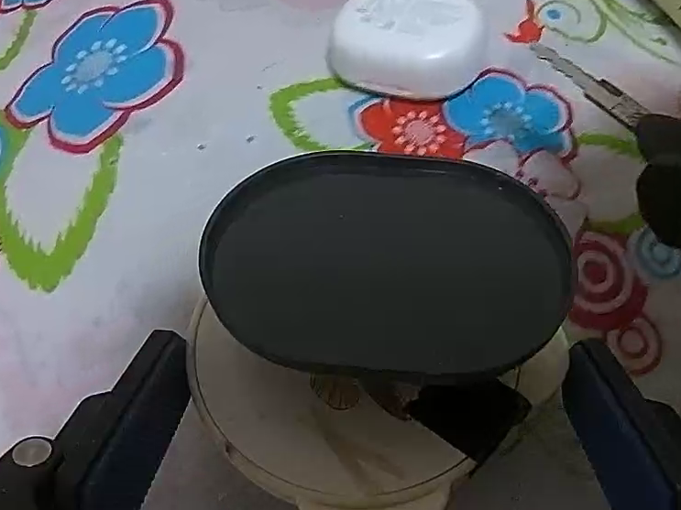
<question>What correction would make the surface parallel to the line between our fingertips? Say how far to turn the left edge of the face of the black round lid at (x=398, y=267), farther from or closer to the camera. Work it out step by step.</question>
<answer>Normal (right, down, forward): x=-0.08, y=-0.54, z=-0.84
Line between the fingertips: x=1.00, y=0.01, z=-0.05
Result: turn it closer to the camera by 3°</answer>
